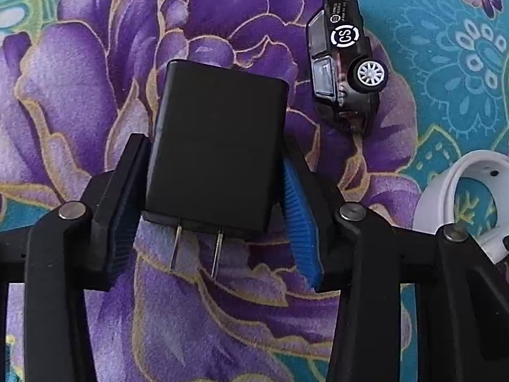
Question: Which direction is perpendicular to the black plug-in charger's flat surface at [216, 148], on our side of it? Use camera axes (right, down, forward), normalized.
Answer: (0.14, -0.10, -0.98)

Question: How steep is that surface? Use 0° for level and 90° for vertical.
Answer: 7°.

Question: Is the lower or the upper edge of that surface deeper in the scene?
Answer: Upper.

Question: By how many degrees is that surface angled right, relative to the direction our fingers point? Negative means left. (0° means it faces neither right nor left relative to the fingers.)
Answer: 1

